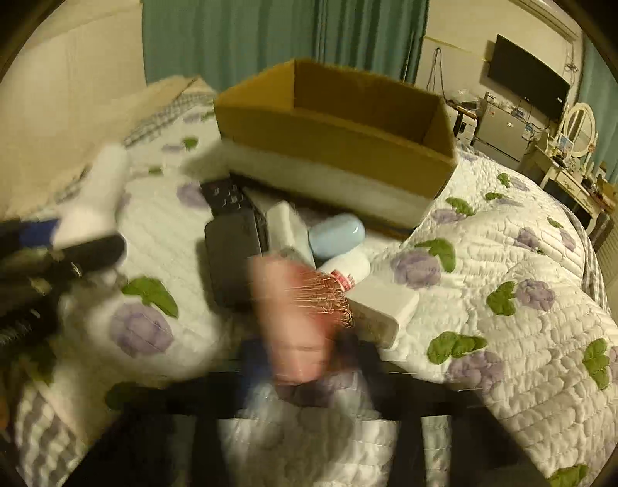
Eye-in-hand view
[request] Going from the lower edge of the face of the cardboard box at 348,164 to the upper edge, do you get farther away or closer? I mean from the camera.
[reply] Closer.
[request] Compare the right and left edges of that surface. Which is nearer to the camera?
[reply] Right.
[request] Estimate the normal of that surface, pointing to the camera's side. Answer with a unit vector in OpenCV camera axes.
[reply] (-0.35, 0.75, -0.56)
